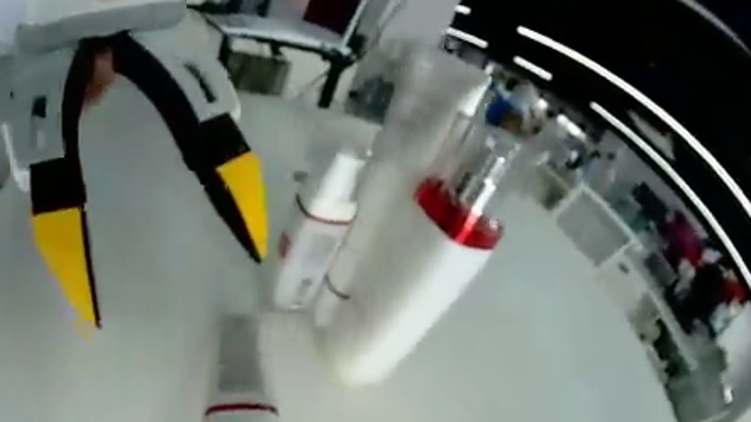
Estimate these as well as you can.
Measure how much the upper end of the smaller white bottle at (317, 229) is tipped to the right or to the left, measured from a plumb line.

Left by 3 degrees.

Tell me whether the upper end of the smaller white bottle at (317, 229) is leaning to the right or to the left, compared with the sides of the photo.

Right.

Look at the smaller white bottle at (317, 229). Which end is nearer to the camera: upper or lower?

Upper.

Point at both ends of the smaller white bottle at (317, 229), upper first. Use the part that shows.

(348, 148) and (284, 311)

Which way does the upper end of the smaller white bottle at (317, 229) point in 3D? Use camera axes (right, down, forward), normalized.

x=0.40, y=-0.85, z=-0.33

